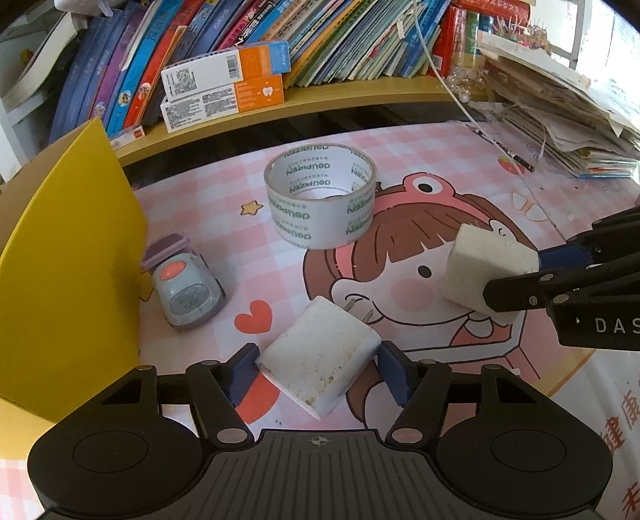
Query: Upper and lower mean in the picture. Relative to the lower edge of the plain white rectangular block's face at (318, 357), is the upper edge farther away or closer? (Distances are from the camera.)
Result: farther away
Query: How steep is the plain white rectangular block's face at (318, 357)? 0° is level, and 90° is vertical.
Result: 1 degree
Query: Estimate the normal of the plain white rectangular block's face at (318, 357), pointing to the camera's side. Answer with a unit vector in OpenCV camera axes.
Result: x=-0.07, y=-0.66, z=-0.75
